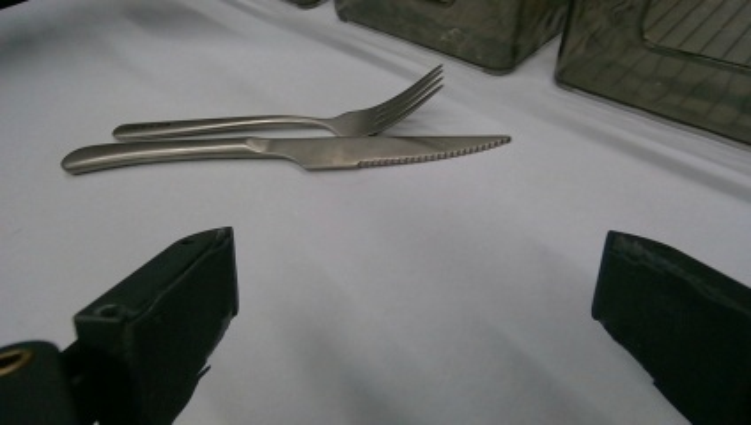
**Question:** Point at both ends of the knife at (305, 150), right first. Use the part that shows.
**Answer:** (508, 150) and (60, 151)

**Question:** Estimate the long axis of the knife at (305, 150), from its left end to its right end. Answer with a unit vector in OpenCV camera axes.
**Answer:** x=0.99, y=0.02, z=-0.16

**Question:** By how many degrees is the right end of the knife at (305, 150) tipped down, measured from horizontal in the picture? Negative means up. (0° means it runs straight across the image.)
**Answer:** 0

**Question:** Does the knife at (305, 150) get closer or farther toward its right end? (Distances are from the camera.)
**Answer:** closer

